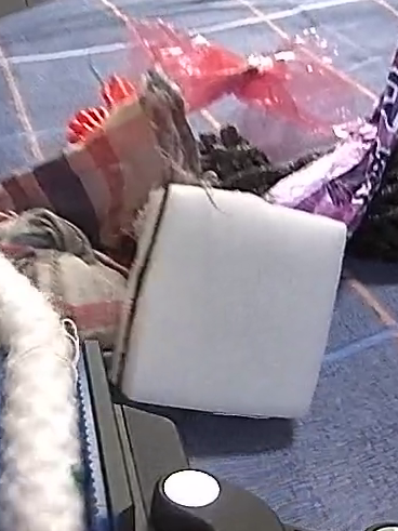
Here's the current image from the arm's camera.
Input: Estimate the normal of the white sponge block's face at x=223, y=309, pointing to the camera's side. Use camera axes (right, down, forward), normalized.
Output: x=0.28, y=0.08, z=-0.96
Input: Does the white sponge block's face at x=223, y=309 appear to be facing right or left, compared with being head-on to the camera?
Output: Right
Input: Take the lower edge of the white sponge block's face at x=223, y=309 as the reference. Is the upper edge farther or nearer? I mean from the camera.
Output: Nearer
